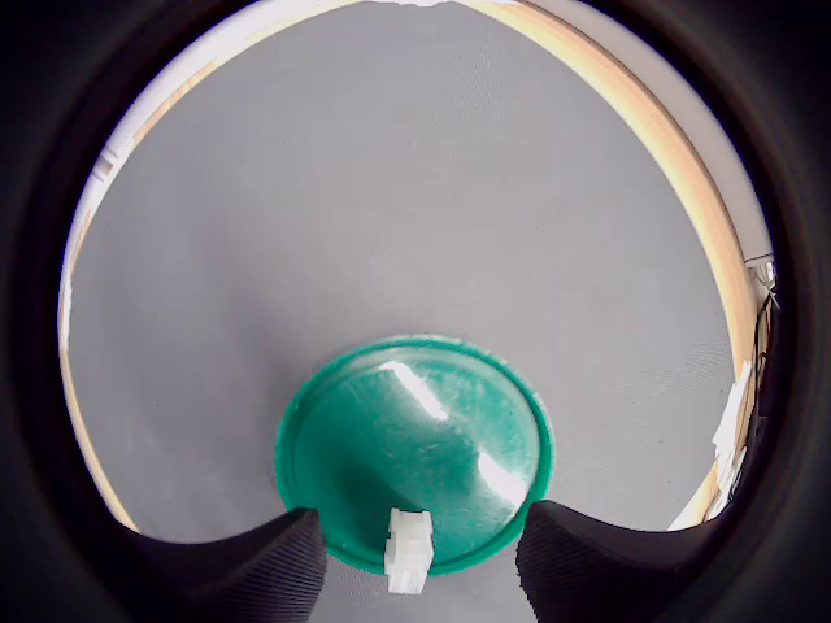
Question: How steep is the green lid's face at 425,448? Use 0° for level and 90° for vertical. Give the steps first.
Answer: Normal (right, down, forward): (0.04, -0.06, -1.00)
Up: (0.06, -0.08, -0.99)
Result: 1°

